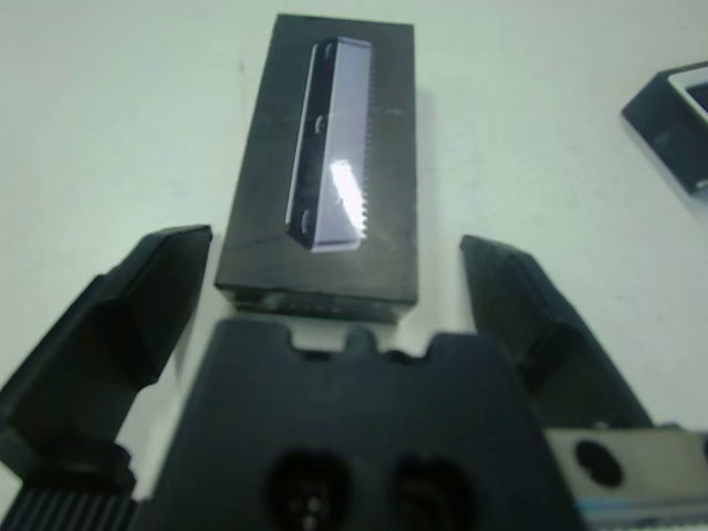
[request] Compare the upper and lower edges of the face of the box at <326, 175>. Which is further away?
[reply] the upper edge
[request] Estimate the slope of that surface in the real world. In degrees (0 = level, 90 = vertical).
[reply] 1 degree
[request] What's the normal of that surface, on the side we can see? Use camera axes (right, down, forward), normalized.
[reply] (0.09, -0.34, -0.94)
